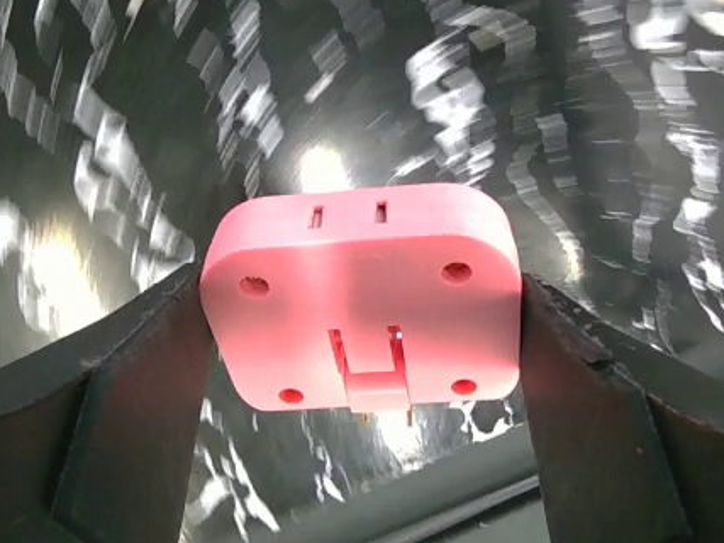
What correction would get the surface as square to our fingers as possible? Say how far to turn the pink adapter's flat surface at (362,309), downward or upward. turn it down by 12°
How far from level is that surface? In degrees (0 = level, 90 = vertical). 38°
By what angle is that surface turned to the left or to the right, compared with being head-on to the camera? left by 1°
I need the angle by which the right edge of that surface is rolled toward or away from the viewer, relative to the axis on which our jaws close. 0°
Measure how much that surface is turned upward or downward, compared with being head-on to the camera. down by 47°
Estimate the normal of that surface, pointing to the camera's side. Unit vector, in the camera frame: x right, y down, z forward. x=-0.02, y=0.69, z=-0.73
